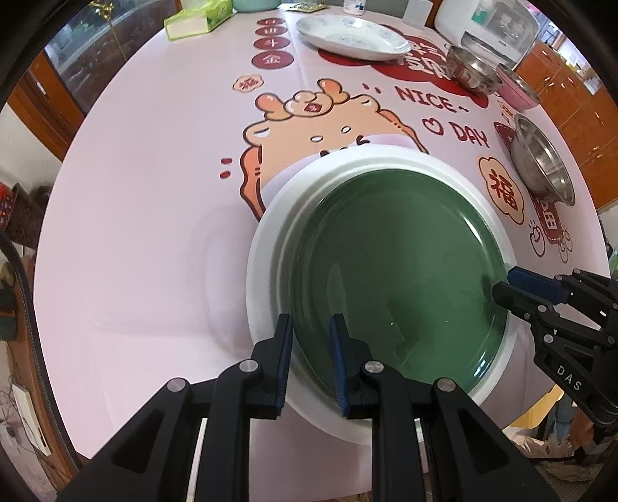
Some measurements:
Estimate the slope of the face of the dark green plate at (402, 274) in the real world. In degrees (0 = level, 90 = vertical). 2°
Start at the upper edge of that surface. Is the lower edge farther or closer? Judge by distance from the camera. Closer
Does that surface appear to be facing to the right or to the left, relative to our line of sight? To the right
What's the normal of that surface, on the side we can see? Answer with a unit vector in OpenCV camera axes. (0.08, -0.25, -0.96)
